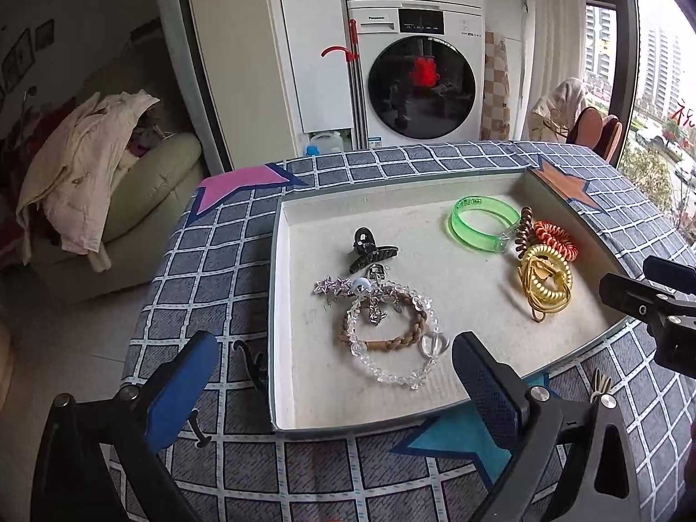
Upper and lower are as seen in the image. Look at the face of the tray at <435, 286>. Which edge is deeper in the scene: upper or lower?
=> upper
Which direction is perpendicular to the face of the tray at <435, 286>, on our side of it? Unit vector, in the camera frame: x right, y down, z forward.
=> [-0.09, -0.69, -0.72]
